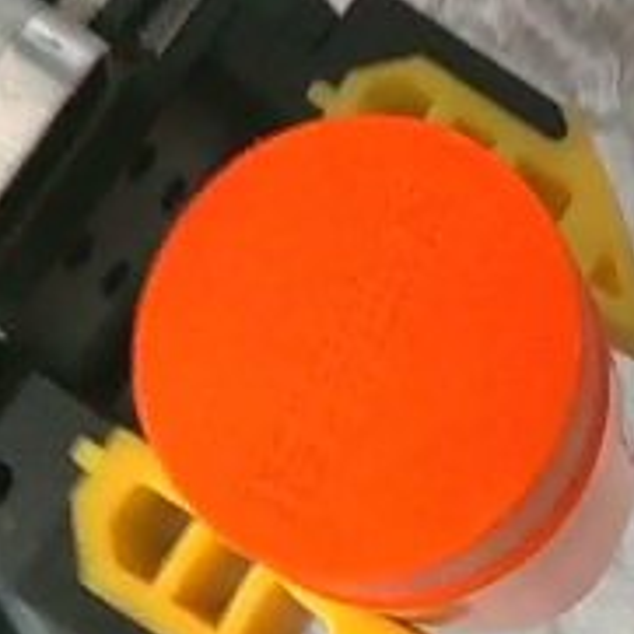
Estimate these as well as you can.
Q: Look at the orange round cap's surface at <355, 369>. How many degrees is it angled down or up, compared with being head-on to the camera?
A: up by 7°
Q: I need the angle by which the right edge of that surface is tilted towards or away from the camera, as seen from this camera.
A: towards by 6°
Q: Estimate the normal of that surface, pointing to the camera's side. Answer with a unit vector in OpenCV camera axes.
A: [-0.13, -0.16, -0.98]
